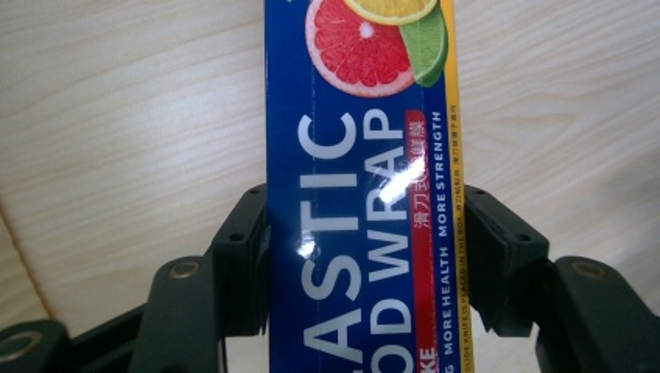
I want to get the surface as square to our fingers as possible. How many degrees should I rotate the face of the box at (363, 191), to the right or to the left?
turn it to the left by 4°
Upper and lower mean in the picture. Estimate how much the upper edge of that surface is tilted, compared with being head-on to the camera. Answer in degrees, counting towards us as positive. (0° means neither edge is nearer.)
-4
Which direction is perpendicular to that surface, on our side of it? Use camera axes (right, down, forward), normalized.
(0.06, -0.09, -0.99)
